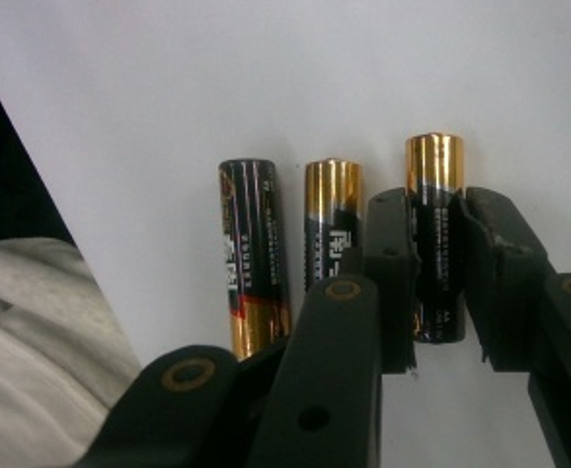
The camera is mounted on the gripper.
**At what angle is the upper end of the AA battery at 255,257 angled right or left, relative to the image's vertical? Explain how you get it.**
Ends: upper 247,160; lower 263,354
Result: 5° left

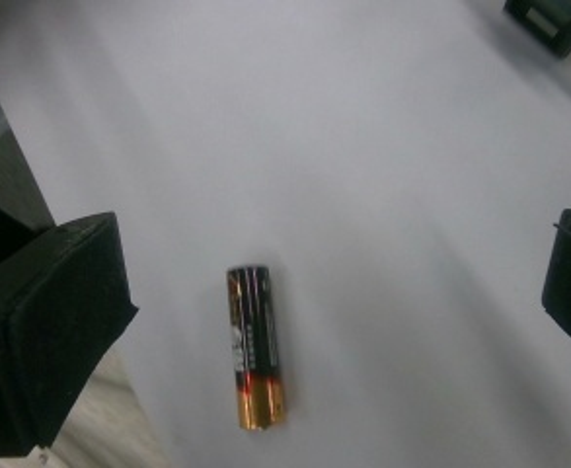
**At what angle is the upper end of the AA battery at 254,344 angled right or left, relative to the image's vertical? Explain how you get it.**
Ends: upper 246,266; lower 263,429
Result: 6° left

